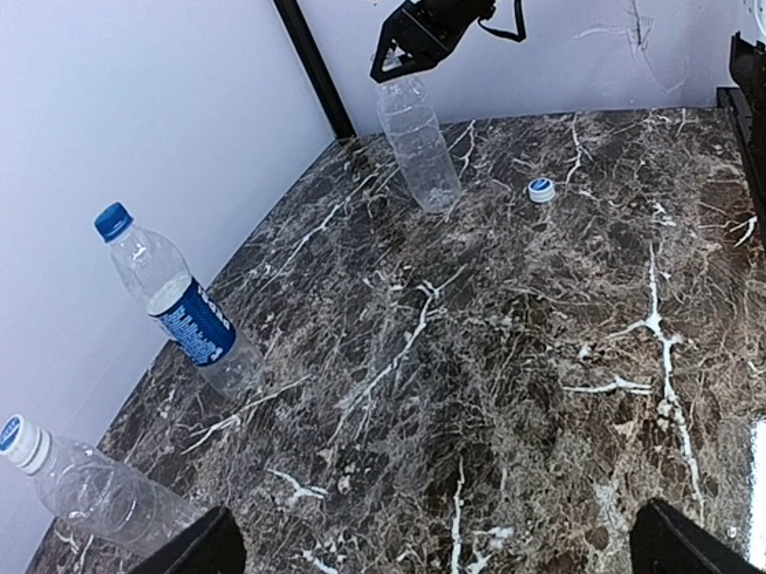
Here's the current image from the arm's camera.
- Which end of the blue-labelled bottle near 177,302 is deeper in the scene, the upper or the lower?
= the lower end
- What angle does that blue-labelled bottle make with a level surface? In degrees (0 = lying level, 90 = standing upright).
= 85°
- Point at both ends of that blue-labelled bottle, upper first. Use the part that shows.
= 104,210 and 256,388
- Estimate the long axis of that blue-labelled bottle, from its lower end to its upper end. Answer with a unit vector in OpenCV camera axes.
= x=-0.43, y=-0.71, z=-0.55
